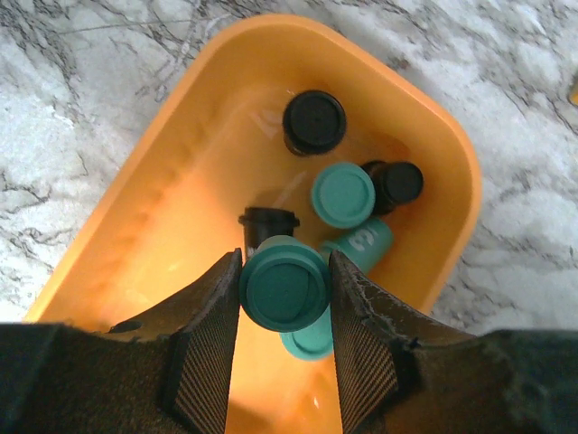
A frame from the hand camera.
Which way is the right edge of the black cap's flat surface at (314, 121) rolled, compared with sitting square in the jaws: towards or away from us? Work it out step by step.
Normal (right, down, forward): [0.17, -0.05, -0.98]
Line between the fingertips: [1.00, 0.00, -0.01]
Result: away from us
